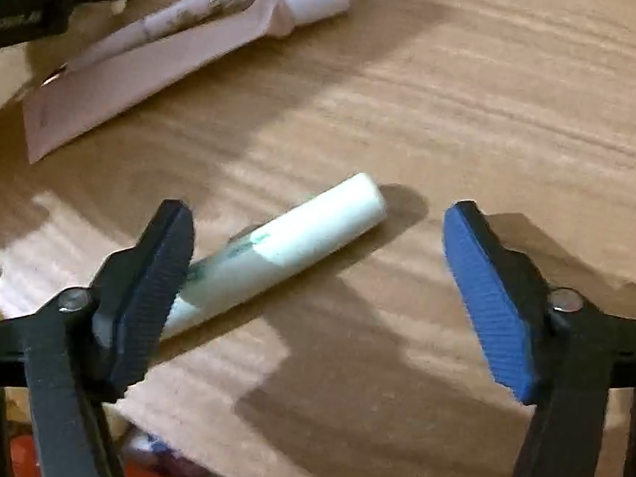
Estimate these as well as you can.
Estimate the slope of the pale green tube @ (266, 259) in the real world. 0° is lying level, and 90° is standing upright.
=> 2°
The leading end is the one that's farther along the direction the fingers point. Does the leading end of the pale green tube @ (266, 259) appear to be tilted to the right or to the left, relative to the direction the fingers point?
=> right
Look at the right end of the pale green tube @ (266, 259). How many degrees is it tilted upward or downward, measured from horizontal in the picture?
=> 31° up
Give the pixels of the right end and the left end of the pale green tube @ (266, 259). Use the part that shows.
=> (379, 187) and (151, 324)
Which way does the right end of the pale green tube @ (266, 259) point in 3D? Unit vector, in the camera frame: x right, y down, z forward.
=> x=0.84, y=-0.54, z=0.06
